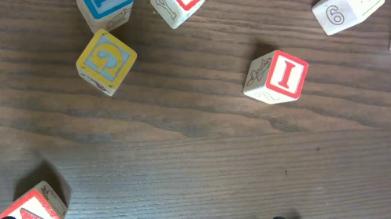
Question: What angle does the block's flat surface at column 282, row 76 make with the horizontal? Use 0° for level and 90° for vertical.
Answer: 1°.

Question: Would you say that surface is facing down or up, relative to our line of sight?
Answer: Up.

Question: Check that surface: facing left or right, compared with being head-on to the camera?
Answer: Right.

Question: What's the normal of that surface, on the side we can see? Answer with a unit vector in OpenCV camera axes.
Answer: [0.36, -0.10, -0.93]

